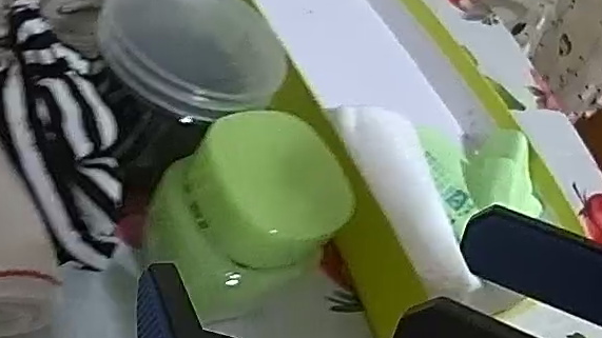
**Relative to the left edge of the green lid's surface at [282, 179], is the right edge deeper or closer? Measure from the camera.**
Deeper.

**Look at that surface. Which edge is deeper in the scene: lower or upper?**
Upper.

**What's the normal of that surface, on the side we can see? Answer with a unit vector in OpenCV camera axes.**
x=0.51, y=-0.56, z=-0.65

